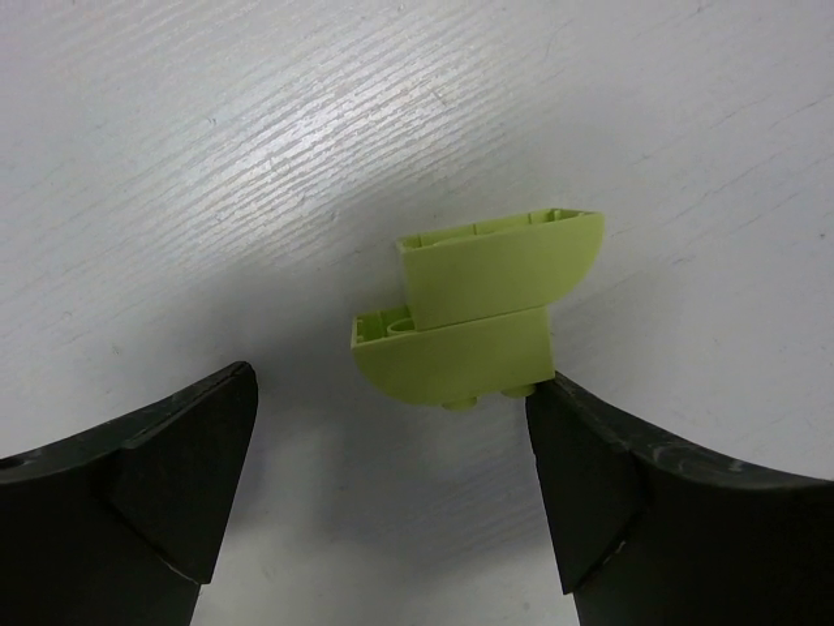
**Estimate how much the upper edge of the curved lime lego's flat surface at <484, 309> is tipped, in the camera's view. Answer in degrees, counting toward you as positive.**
18

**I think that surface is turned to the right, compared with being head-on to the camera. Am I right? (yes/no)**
Yes.

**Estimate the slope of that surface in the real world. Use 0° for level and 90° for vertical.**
4°.

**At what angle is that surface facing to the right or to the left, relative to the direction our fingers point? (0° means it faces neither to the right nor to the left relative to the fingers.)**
Right by 7°.

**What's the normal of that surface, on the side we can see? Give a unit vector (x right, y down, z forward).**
x=0.10, y=0.30, z=-0.95

